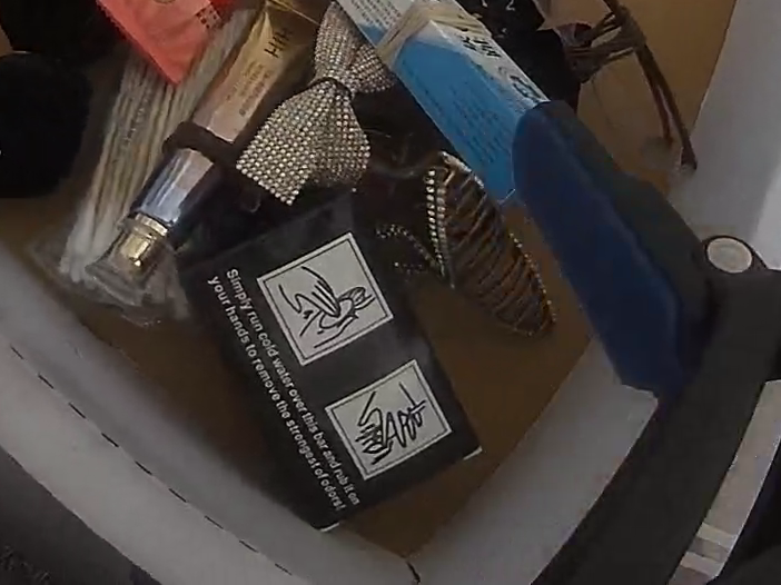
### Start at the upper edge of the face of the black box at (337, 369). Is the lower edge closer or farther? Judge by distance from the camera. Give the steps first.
Normal (right, down, forward): x=0.28, y=0.13, z=-0.95
Result: Farther

